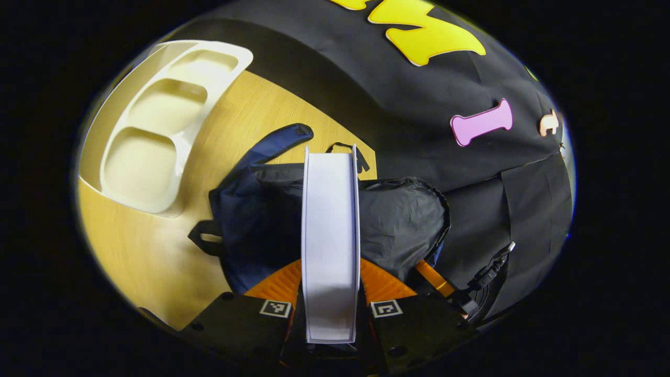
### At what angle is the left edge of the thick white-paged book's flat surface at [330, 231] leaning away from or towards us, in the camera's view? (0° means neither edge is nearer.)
1° away from us

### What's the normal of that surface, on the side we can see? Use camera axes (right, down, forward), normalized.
x=0.01, y=-0.31, z=-0.95

